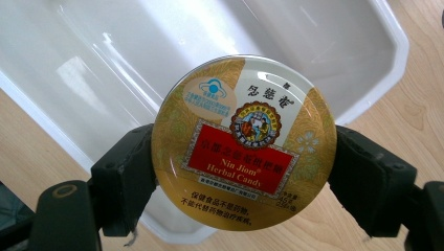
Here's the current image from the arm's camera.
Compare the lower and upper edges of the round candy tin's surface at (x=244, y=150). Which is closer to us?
Upper
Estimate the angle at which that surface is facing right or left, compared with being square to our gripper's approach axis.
Right by 2°
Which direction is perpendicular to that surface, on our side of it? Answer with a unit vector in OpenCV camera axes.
x=0.03, y=0.26, z=-0.97
